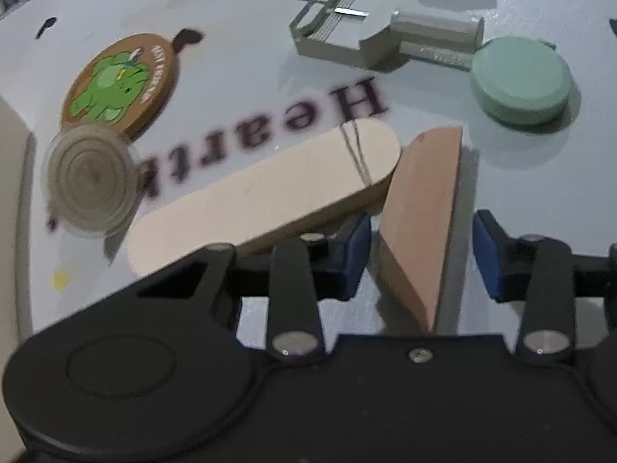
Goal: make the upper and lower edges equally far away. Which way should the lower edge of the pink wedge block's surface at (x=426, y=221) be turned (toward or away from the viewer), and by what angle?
turn it away from the viewer by 24°
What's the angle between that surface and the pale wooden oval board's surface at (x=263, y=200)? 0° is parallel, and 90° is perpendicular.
0°
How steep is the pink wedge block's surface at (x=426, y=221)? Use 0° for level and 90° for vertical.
1°
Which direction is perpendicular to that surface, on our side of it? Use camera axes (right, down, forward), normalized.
[-0.29, -0.38, -0.88]
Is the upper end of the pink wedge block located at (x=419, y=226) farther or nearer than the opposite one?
farther
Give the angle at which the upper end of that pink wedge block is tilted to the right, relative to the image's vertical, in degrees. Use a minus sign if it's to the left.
7
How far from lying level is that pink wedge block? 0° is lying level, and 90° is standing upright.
0°
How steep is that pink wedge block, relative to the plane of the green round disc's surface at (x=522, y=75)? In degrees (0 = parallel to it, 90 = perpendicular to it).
1°
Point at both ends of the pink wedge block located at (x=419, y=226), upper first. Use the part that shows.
(x=432, y=123) and (x=406, y=329)
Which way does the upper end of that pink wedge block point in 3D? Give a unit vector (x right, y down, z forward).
[0.23, -0.92, 0.31]
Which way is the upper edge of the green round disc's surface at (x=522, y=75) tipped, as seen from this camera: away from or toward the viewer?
away from the viewer
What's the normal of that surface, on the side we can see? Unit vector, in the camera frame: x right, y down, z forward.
[-0.24, -0.35, -0.91]
